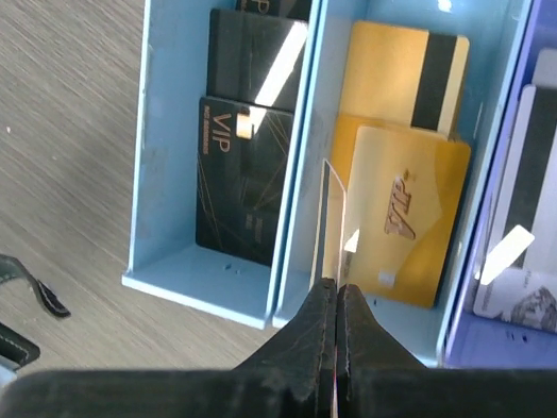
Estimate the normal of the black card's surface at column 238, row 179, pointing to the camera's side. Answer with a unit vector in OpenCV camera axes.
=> (-0.38, 0.28, -0.88)
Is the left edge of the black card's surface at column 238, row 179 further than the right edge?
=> Yes
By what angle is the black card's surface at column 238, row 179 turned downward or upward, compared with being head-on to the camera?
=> Down by 14°
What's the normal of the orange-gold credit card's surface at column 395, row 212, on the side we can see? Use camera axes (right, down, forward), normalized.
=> (-0.35, 0.23, -0.91)
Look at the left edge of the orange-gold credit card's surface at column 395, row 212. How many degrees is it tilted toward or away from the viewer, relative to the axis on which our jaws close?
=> Away by 13°
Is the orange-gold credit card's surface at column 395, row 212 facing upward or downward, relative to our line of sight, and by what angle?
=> Down by 14°
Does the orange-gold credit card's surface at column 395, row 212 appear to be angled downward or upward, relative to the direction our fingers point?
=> Up
